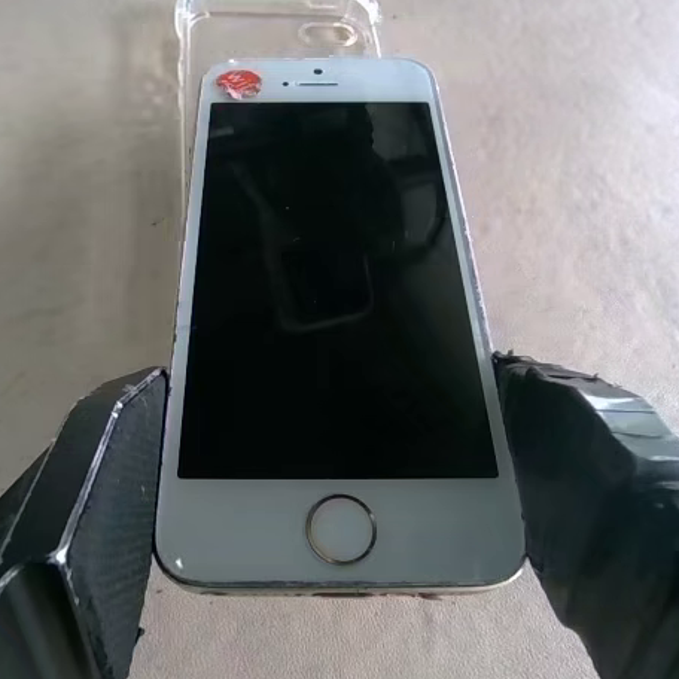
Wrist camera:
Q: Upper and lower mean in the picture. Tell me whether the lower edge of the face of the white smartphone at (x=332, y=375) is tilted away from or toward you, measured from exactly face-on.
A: toward
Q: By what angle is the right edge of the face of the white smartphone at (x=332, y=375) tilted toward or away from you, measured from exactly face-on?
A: away by 5 degrees
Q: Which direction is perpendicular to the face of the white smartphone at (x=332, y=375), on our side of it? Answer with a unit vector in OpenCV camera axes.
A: (0.08, -0.51, -0.86)
